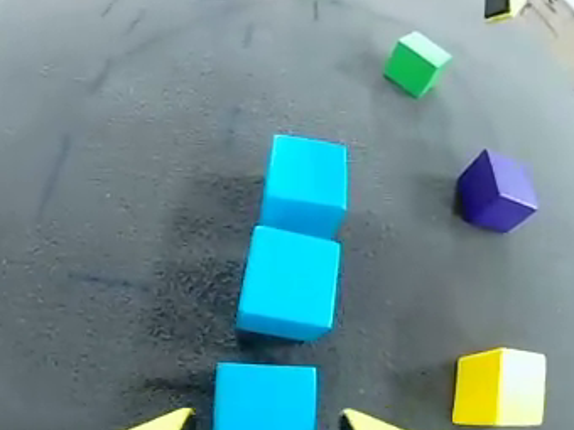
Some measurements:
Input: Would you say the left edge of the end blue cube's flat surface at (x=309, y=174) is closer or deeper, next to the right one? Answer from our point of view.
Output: closer
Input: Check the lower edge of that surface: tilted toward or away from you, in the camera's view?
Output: toward
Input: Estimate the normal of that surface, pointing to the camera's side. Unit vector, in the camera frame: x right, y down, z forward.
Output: x=0.16, y=-0.48, z=-0.86
